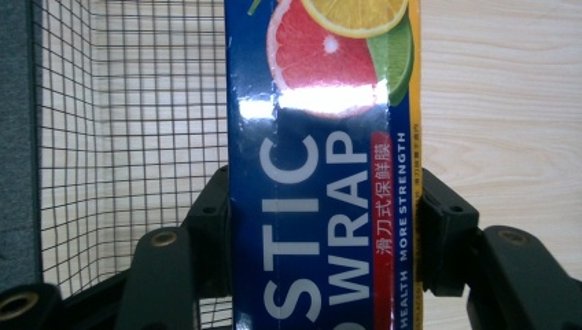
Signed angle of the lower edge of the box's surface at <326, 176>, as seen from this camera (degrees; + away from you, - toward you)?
2
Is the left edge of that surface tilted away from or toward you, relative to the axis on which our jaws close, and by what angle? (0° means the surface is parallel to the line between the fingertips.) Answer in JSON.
{"direction": "away", "degrees": 1}
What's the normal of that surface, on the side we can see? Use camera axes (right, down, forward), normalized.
[-0.02, 0.00, -1.00]
